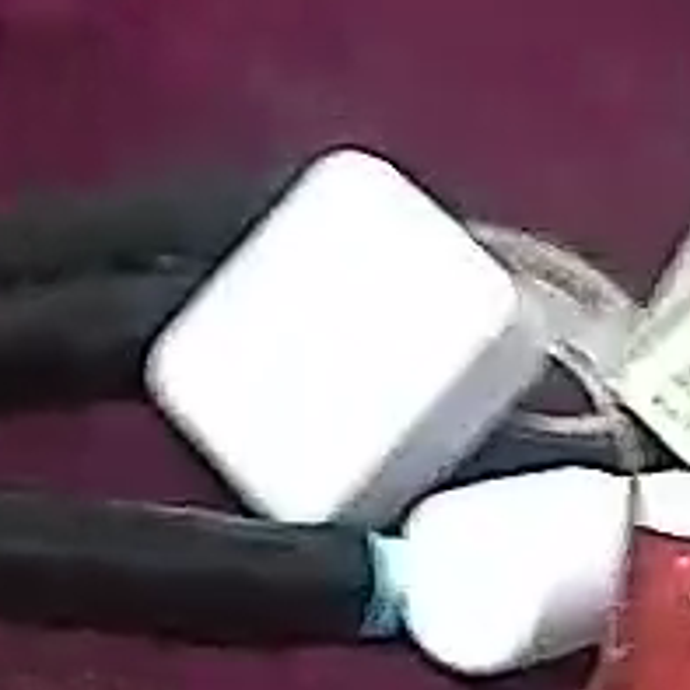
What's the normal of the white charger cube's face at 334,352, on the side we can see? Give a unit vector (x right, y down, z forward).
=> [-0.31, -0.15, -0.94]
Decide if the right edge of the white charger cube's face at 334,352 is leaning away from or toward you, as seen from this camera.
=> Toward
